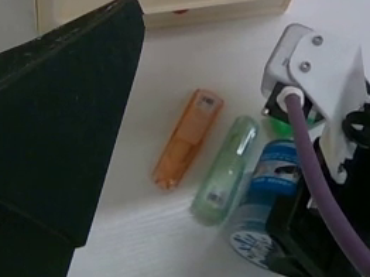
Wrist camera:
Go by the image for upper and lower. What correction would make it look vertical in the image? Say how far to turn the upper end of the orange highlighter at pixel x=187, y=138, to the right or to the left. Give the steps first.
Ends: upper x=211, y=91; lower x=162, y=188
Result: Turn it 27° to the left.
